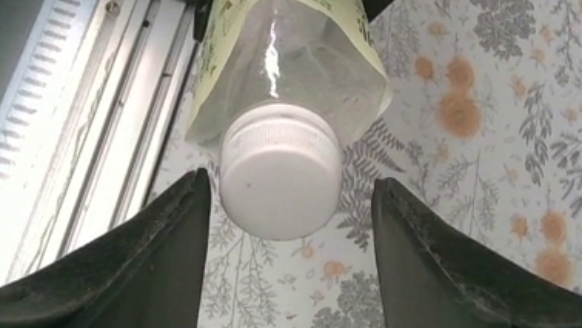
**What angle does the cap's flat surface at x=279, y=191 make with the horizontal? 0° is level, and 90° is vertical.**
46 degrees.

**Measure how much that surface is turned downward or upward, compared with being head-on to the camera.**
Downward by 38 degrees.

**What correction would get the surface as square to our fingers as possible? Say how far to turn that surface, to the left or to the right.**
Turn it to the left by 5 degrees.

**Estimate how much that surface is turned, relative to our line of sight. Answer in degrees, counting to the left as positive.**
-4

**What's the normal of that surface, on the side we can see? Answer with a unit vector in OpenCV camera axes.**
x=0.07, y=0.58, z=-0.81

